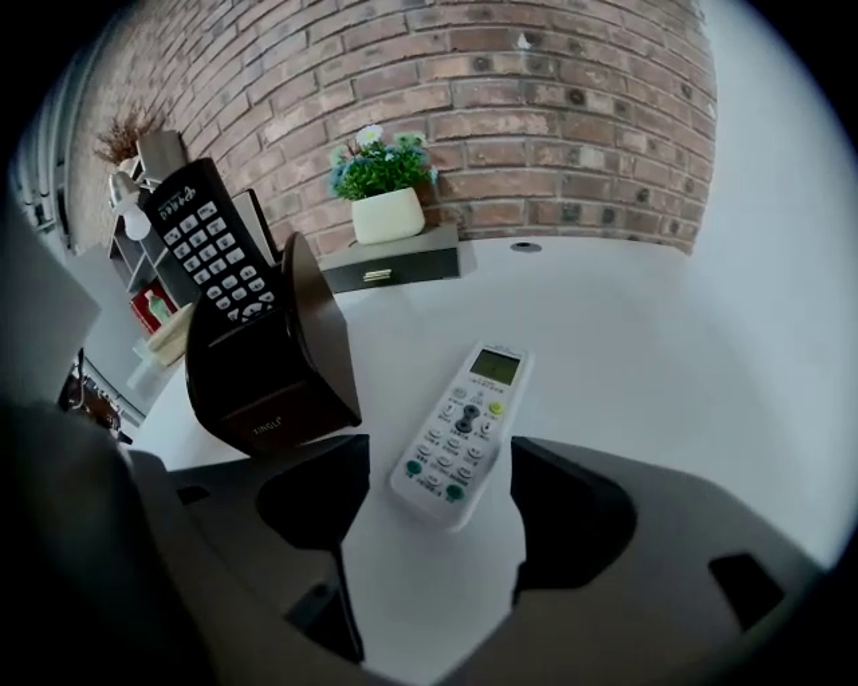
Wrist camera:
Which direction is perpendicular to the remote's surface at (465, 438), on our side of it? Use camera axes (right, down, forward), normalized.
[-0.15, -0.70, -0.70]
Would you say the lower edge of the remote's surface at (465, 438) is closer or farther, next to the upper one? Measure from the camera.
Closer.
